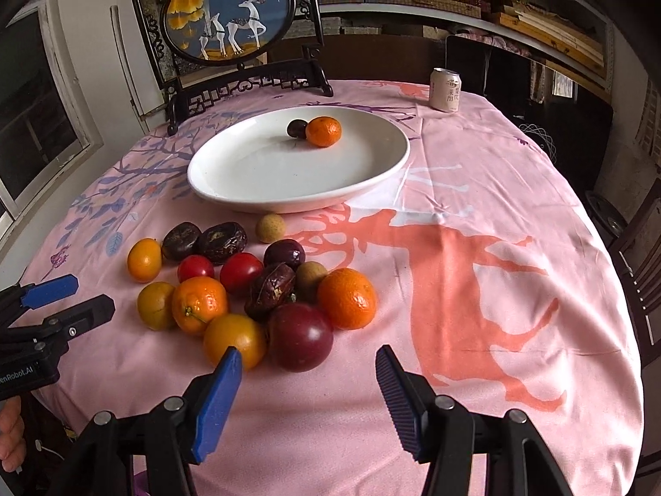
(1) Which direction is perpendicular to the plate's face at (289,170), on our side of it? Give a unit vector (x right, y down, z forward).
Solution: x=-0.04, y=-0.66, z=-0.75
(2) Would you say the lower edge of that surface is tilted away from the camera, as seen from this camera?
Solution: nope
